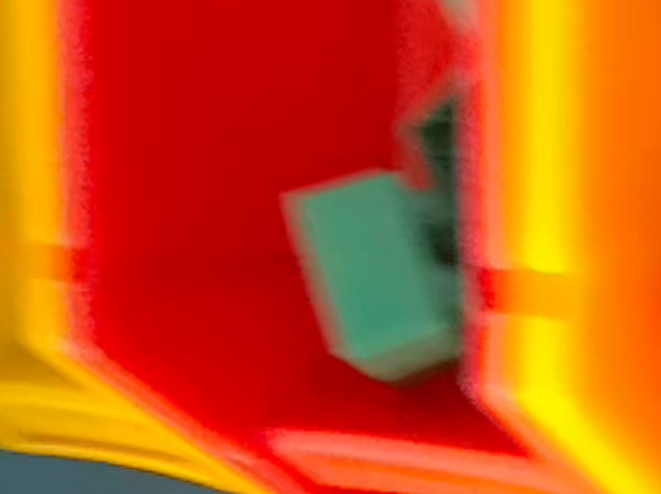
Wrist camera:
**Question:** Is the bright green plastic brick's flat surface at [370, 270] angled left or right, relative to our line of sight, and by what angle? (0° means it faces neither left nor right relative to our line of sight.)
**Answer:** left by 34°

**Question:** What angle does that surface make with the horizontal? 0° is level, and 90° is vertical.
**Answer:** 15°

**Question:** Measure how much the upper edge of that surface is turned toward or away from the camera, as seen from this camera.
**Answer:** toward by 4°

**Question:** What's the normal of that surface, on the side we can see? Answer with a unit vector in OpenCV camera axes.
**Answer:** (-0.58, 0.04, -0.81)

